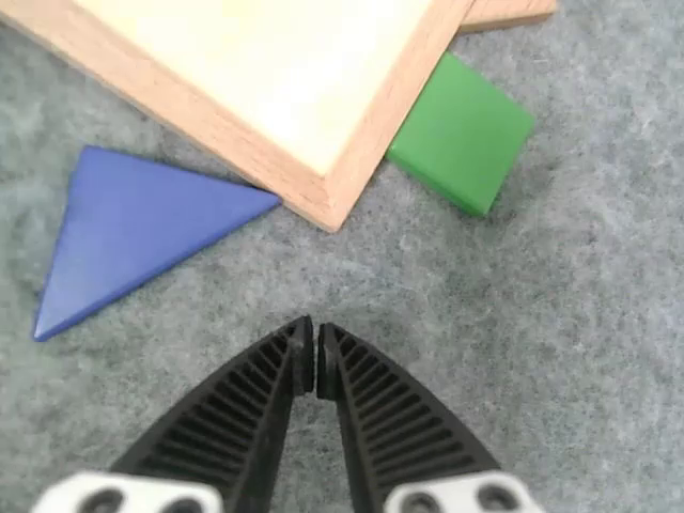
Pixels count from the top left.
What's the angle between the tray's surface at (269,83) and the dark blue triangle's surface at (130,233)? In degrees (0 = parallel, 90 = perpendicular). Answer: 6 degrees
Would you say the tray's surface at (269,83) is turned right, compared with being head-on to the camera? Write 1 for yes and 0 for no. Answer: 1
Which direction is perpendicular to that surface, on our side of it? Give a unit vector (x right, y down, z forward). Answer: x=0.31, y=-0.07, z=-0.95
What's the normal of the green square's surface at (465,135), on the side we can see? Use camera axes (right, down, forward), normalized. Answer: x=0.22, y=-0.06, z=-0.97
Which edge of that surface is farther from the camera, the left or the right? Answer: right
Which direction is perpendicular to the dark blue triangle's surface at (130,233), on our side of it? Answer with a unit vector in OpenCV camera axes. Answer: x=0.26, y=0.02, z=-0.97
